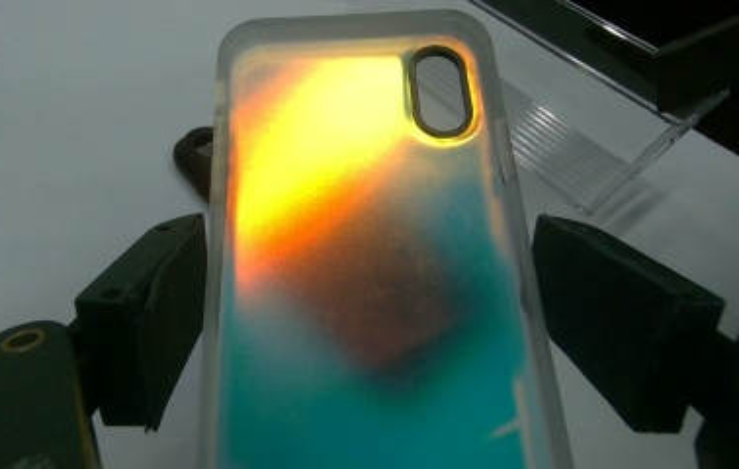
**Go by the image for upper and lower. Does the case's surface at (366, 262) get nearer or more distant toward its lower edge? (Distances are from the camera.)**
nearer

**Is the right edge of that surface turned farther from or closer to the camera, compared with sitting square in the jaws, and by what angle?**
2° closer to the camera

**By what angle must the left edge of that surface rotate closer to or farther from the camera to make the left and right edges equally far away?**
turn it 4° farther from the camera

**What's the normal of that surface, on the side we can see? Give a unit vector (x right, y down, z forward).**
[0.07, -0.30, -0.95]

